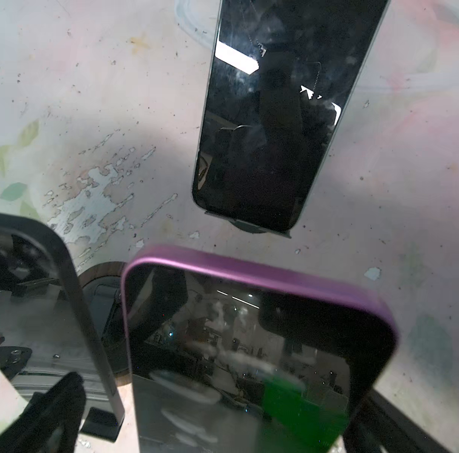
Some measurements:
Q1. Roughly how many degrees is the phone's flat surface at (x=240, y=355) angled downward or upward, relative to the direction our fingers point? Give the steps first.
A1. Normal (right, down, forward): x=-0.16, y=0.41, z=-0.90
Fingers: x=-0.10, y=-0.42, z=0.90
Result: Downward by 1 degree

